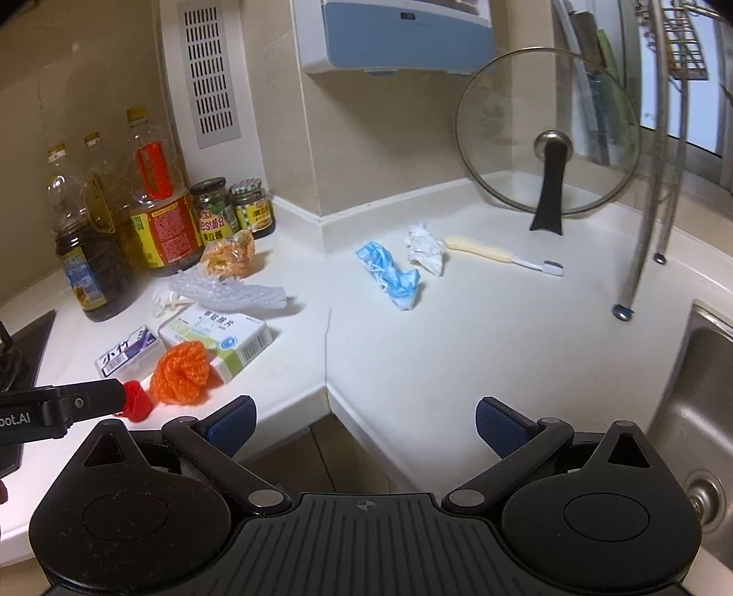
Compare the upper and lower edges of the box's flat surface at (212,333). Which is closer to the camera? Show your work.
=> Normal (right, down, forward): (-0.10, -0.82, -0.57)
Result: lower
